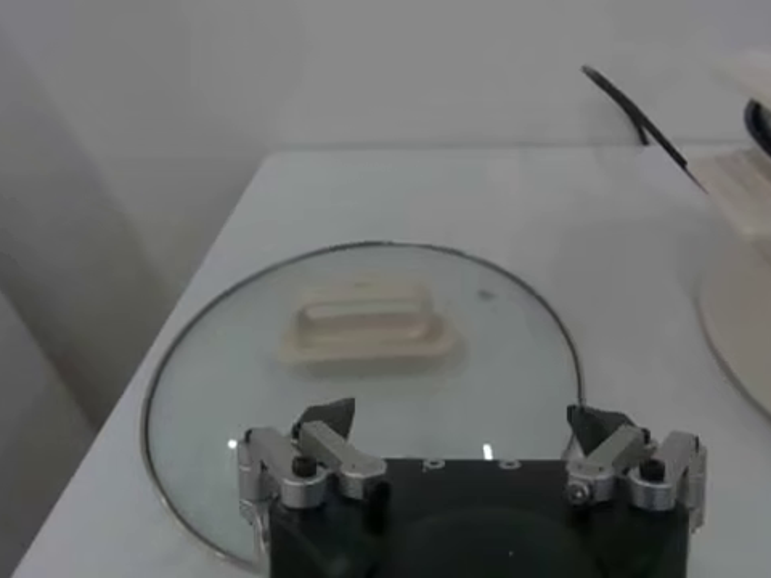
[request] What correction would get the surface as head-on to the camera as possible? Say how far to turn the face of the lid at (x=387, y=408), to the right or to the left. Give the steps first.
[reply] Normal (right, down, forward): x=-0.06, y=-0.75, z=-0.66
Result: turn it 5° right
